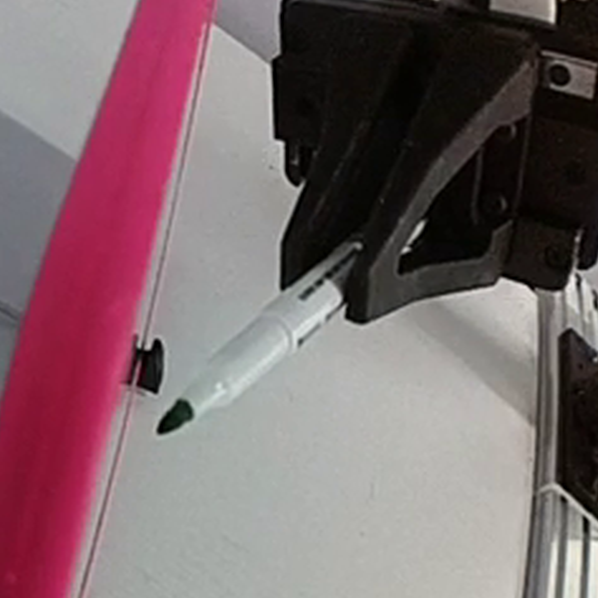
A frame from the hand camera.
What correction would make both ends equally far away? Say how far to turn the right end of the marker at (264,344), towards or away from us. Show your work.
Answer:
Ends: right (364,251); left (162,435)
Axis, left to right (right, down, forward): x=0.50, y=-0.44, z=0.75
Result: Turn it 46° towards us
